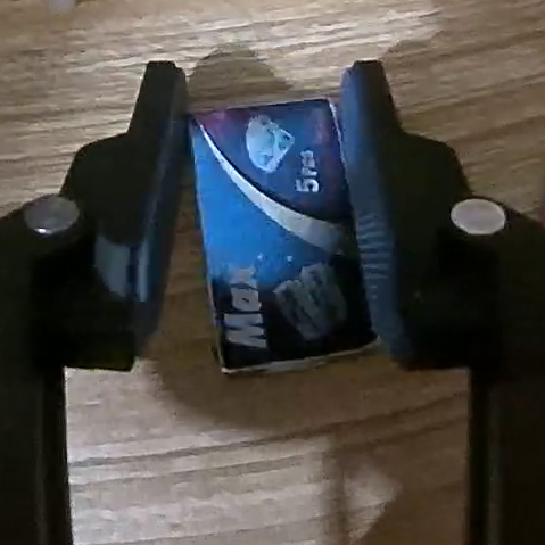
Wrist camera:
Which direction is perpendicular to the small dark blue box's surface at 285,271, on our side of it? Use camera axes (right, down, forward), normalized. x=0.06, y=-0.04, z=-1.00
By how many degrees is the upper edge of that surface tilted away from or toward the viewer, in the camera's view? 3° away.
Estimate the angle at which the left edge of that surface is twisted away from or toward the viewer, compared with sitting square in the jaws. 2° toward.
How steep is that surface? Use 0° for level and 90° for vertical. 6°.
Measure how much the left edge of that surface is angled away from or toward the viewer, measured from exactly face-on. 5° toward.
